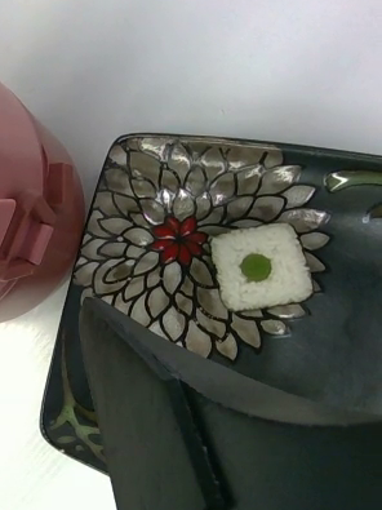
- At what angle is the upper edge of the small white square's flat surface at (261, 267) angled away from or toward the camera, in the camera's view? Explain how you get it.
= Normal (right, down, forward): [-0.14, -0.13, -0.98]
Result: away by 6°
